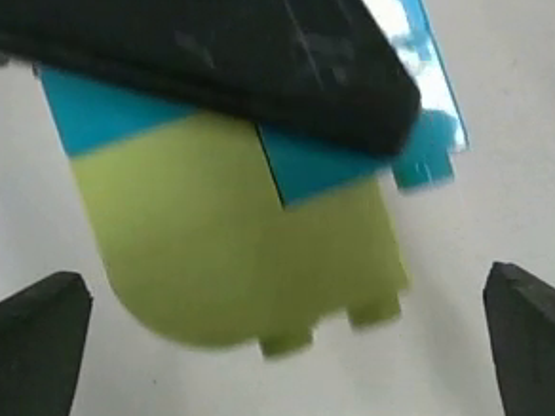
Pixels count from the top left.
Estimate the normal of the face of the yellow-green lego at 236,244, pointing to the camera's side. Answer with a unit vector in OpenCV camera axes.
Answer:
(-0.08, 0.09, -0.99)
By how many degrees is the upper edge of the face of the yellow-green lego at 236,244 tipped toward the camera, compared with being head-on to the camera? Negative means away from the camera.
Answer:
8
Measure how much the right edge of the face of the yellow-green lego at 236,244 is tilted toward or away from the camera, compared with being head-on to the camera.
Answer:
8° toward.
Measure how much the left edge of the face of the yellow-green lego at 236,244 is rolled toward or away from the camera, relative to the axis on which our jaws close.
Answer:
2° away.
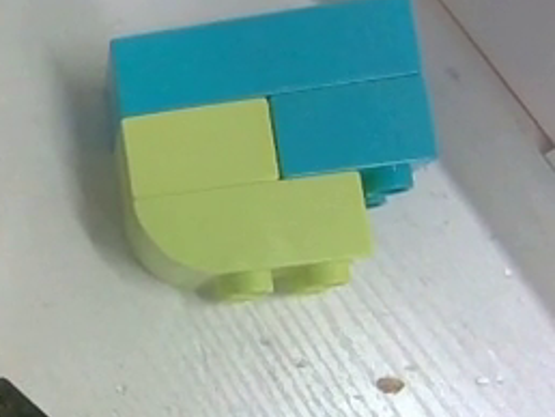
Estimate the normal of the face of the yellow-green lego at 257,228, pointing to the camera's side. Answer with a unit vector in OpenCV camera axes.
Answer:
(0.22, -0.19, -0.96)
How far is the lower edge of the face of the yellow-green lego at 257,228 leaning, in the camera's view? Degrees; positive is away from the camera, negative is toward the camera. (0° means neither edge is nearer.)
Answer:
-10
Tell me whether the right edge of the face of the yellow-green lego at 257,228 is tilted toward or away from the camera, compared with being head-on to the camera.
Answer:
Away.
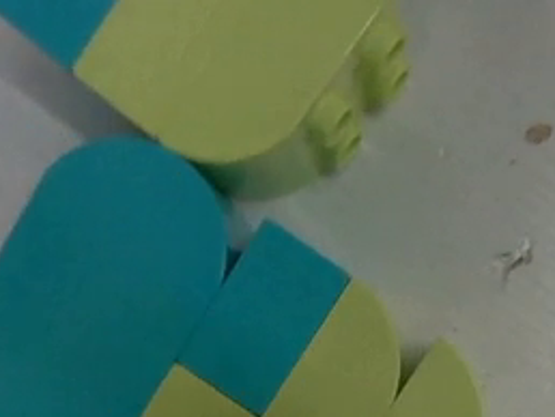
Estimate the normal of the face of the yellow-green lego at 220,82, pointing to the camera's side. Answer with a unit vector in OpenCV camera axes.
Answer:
(-0.16, -0.17, -0.97)
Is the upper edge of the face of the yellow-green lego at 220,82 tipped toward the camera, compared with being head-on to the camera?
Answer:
Nope.
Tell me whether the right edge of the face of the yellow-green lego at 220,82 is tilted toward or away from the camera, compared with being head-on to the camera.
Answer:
Toward.
